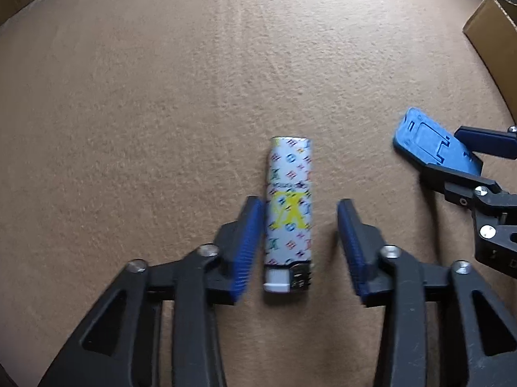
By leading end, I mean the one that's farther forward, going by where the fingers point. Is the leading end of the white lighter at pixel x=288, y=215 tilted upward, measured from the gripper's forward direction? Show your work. Ends: upper x=289, y=136; lower x=288, y=293
Axis, lower to upper (right, down, forward): (0.04, -0.98, 0.18)
Fingers: (0.14, -0.47, 0.87)
Result: yes
